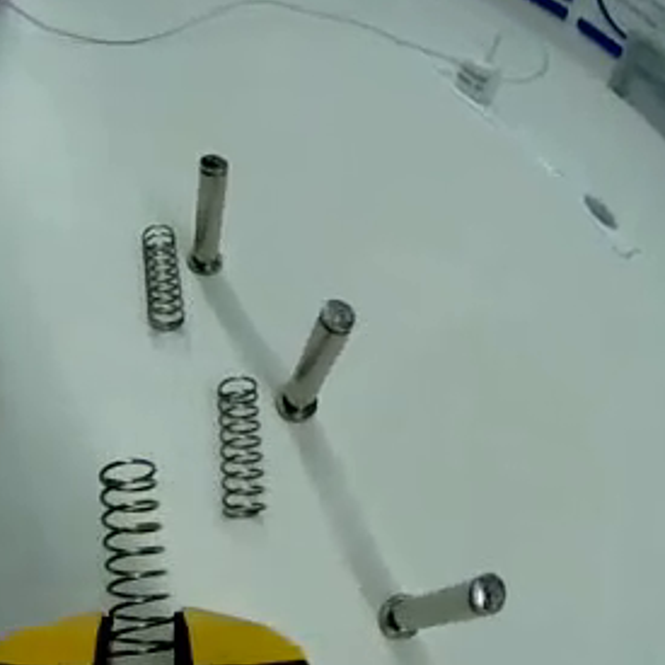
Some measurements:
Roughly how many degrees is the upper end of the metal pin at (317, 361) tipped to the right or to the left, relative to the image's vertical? right by 25 deg
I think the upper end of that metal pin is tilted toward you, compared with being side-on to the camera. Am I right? yes
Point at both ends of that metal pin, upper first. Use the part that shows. (344, 302) and (288, 420)
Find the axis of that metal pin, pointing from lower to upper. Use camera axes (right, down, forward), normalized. [0.29, -0.59, -0.75]
